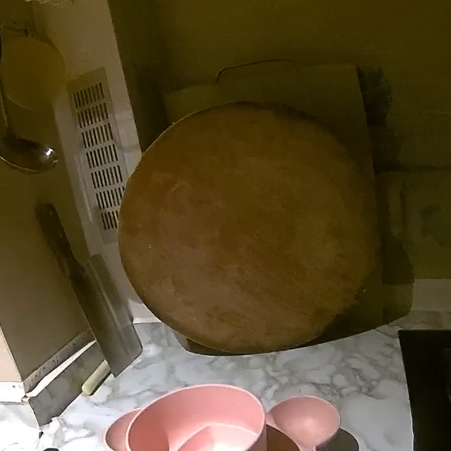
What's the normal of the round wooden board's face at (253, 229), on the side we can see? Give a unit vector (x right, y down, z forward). [-0.03, 0.22, -0.97]
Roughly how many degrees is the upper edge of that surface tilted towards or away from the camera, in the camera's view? 13 deg towards the camera
